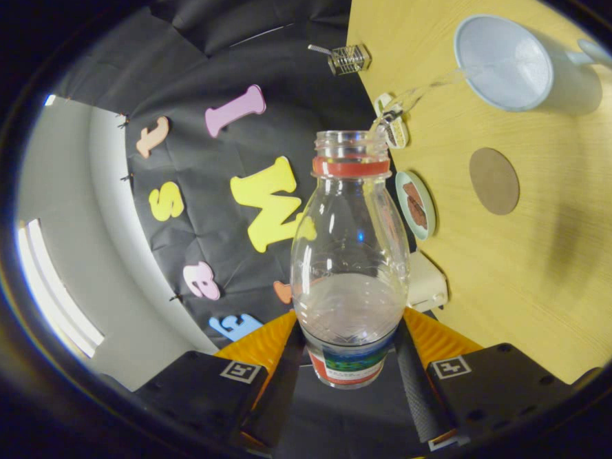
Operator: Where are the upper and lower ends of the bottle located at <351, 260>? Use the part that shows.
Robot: <347, 130> and <354, 388>
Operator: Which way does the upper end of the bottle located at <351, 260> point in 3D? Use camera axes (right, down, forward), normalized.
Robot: (-0.05, -0.99, -0.15)
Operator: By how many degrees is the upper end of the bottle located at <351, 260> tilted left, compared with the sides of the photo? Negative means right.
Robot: 2
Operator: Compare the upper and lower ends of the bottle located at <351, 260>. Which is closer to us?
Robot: Upper.
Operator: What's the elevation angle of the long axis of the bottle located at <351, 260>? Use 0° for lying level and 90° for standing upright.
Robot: 14 degrees.
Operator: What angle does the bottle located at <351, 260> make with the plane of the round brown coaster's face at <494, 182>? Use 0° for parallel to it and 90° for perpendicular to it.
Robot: 13 degrees.
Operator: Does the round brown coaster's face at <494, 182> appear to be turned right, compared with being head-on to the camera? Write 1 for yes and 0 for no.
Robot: 0
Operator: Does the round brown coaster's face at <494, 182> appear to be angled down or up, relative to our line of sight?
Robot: Down.
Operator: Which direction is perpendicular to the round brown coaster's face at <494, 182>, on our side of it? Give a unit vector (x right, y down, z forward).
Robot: (-0.95, 0.25, 0.18)
